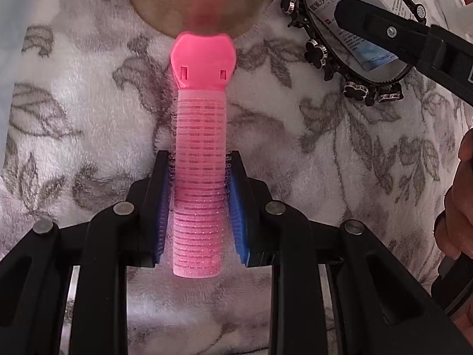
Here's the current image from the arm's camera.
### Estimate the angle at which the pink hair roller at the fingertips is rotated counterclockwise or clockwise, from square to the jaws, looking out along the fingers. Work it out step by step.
Ends: upper (203, 32); lower (197, 277)
Axis, lower to upper (right, down, forward): (0.02, -0.99, -0.15)
Fingers: (-0.15, -0.56, 0.81)
Result: 1° clockwise

